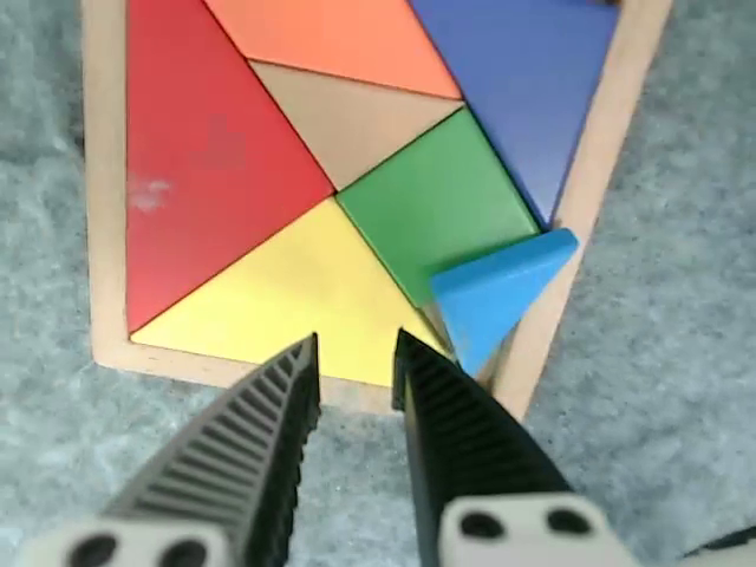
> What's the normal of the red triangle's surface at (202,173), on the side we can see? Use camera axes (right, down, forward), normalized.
[-0.03, 0.48, -0.88]
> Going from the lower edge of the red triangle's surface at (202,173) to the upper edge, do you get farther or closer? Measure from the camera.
Closer
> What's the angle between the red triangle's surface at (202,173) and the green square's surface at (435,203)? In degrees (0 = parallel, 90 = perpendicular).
2°
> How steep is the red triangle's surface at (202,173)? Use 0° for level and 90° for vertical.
1°
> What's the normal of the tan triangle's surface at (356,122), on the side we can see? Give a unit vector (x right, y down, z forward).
[-0.01, 0.43, -0.90]
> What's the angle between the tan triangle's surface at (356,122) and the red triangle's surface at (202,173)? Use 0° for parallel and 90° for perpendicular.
3°
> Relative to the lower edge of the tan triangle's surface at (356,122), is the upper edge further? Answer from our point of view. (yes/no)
No
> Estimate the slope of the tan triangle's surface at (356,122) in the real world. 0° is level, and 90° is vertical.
4°
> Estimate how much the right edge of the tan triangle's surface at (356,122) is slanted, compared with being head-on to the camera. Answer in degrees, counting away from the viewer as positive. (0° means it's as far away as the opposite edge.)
-3
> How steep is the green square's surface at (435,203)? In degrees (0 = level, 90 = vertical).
2°
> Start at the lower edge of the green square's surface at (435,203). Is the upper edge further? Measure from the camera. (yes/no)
No
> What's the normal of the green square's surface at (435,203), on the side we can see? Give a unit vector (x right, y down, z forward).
[0.00, 0.47, -0.88]
